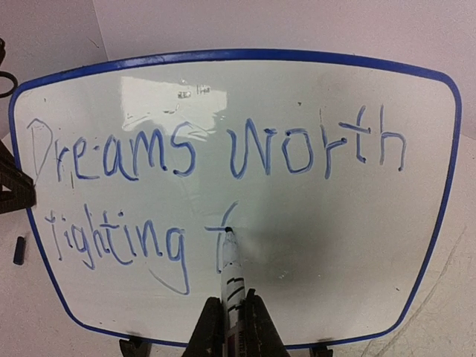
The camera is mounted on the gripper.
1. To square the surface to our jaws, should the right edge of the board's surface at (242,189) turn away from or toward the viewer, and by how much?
Turn it away from the viewer by 3 deg.
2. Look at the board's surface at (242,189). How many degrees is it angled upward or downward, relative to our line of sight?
Down by 20 deg.
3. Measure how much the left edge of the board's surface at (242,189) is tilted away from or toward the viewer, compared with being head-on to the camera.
Away by 1 deg.
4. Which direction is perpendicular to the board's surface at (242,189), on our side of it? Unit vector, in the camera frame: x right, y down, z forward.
x=-0.04, y=0.30, z=-0.95
